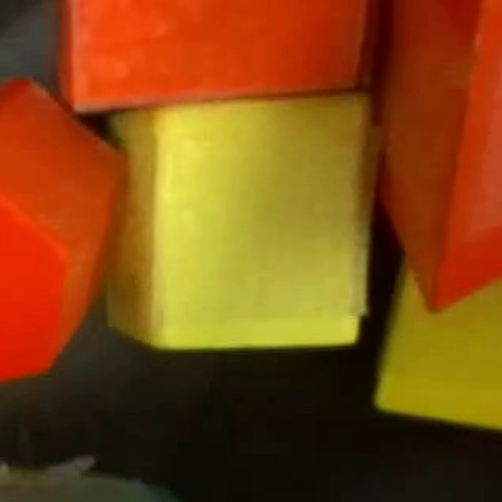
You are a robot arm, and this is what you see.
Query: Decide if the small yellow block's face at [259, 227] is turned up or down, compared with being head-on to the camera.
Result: Down.
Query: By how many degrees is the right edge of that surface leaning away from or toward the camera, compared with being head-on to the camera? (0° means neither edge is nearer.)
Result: Away by 10 degrees.
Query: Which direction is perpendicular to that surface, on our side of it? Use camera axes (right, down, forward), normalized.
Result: x=0.16, y=0.20, z=-0.97
